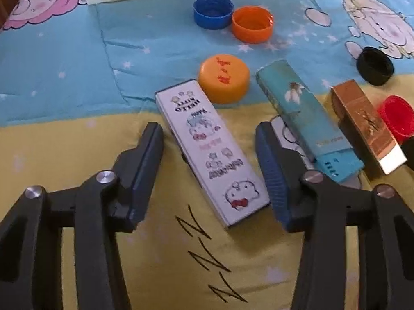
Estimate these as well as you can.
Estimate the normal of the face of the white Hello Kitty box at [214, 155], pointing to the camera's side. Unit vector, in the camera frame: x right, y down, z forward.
[0.00, -0.35, -0.94]
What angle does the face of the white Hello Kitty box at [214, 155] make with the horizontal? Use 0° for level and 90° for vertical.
2°
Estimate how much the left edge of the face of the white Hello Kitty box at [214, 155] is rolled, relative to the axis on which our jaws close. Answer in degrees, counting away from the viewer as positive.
0
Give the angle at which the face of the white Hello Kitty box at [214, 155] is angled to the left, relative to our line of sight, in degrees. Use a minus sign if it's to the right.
-2
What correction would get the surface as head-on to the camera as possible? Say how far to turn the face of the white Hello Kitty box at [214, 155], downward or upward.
Turn it 20° down
